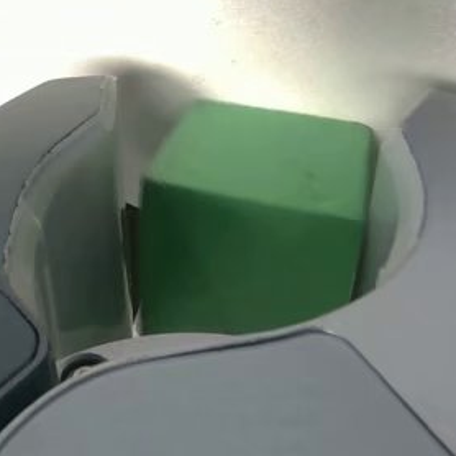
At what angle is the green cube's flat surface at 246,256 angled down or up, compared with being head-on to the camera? 28° down
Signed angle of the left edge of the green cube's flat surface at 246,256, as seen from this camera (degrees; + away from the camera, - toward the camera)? 13
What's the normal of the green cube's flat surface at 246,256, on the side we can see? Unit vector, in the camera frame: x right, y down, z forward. x=-0.23, y=0.42, z=-0.88
